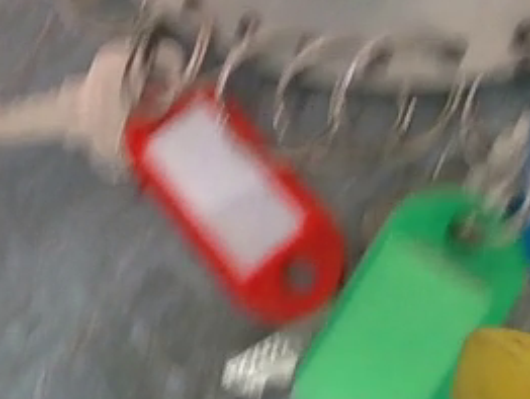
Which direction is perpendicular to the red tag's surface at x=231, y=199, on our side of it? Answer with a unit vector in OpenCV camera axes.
[-0.16, -0.05, -0.99]
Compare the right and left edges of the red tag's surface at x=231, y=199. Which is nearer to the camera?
The right edge.
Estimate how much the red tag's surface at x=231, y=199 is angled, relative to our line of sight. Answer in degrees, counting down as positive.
-3
